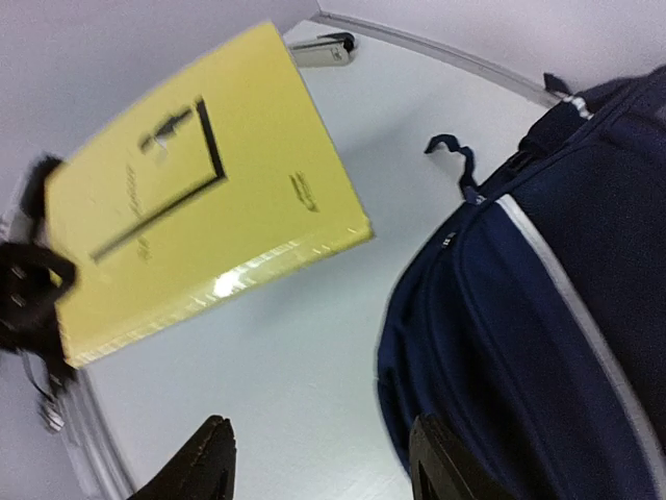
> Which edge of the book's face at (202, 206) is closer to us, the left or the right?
Right.
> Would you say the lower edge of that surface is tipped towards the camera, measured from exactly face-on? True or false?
True.
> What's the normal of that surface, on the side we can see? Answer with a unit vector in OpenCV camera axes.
[-0.23, -0.17, -0.96]
